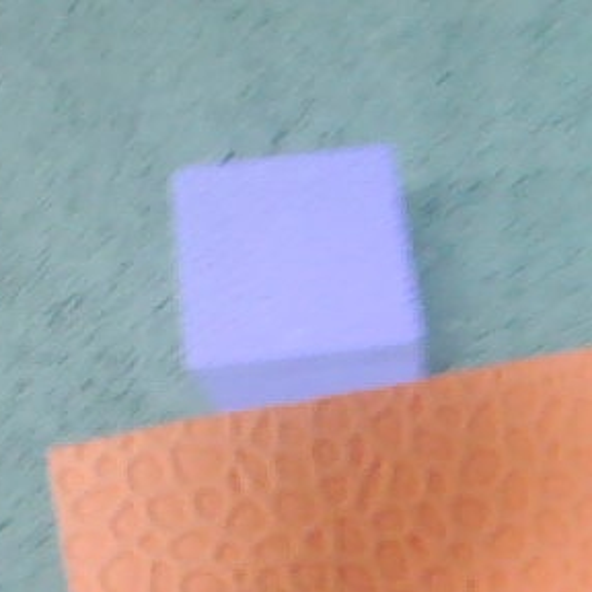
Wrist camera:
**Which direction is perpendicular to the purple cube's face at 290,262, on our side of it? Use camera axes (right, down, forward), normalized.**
x=-0.13, y=-0.48, z=-0.87

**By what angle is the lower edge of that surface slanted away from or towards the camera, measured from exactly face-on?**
towards the camera by 31 degrees

